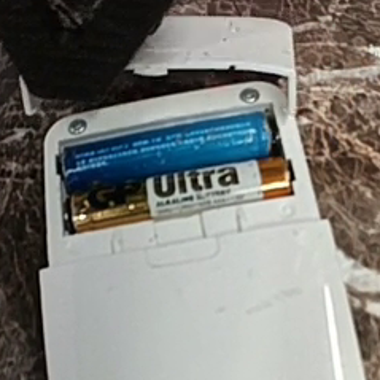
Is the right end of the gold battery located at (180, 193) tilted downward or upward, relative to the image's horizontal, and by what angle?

10° up

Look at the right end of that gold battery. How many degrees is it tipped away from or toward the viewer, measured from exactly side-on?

4° toward

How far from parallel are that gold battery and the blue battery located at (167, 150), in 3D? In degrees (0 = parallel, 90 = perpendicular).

1°

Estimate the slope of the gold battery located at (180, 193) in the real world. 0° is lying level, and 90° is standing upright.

0°

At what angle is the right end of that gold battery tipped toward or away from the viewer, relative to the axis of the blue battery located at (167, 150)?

0°

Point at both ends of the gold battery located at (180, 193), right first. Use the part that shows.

(291, 175) and (69, 213)

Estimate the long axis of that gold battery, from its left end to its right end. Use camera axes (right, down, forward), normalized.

[0.99, -0.16, -0.05]

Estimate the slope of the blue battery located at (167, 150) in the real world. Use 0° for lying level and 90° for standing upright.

0°

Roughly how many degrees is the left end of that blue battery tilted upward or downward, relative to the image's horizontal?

11° down

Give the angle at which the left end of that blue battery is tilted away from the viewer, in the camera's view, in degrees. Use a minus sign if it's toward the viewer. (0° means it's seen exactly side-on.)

4

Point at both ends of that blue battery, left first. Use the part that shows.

(62, 172) and (272, 132)

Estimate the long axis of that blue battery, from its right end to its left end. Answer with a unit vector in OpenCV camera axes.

[-0.98, 0.18, 0.04]

